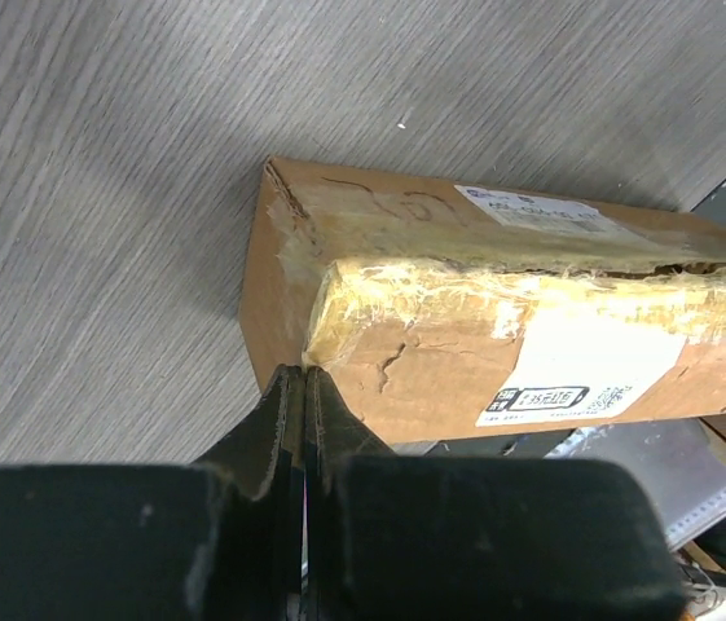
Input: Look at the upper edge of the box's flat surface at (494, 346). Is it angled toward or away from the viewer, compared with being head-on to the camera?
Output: Toward
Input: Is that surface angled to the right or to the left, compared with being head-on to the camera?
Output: Right
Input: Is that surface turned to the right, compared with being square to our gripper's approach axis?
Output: Yes
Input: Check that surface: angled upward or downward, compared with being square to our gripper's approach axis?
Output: Up
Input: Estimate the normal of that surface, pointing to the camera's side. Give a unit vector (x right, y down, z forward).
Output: x=0.32, y=0.58, z=-0.75
